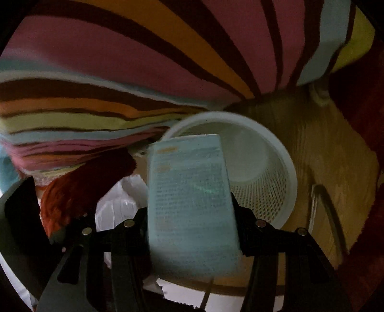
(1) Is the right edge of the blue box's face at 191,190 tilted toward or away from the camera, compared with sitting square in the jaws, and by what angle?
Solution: 4 deg toward.
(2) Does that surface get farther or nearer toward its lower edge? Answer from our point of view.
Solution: Nearer.
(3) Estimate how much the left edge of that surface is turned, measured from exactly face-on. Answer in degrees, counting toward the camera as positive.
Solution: -5
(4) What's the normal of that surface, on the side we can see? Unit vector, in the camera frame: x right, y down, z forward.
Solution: (-0.09, -0.42, -0.90)
